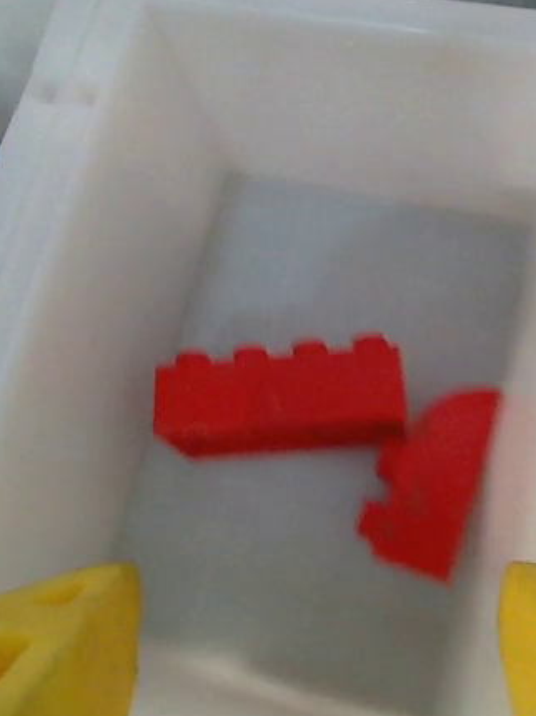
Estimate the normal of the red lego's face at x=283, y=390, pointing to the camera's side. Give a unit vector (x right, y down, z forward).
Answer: (-0.21, -0.28, -0.94)
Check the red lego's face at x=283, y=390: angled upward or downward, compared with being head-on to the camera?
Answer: upward
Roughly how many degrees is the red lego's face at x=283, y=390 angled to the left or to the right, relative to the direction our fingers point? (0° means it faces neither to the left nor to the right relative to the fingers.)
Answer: 11 degrees to the left
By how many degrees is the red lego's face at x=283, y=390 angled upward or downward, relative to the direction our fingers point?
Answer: 43 degrees upward
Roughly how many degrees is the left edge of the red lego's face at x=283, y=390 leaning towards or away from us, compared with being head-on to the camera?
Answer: 11 degrees away from us
